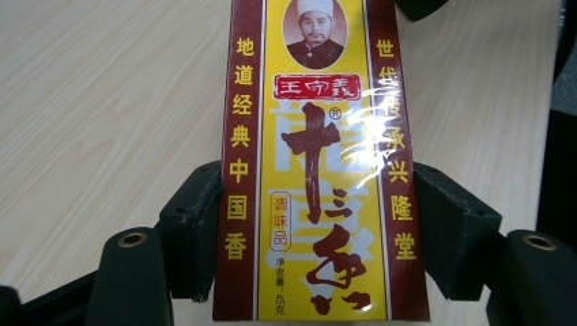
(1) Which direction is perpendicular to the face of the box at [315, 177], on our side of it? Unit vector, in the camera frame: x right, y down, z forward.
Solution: (0.02, -0.26, -0.97)
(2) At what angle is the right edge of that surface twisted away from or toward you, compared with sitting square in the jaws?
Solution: Away from me by 1 degree.
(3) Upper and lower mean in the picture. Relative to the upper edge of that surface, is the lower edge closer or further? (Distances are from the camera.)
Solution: Closer.
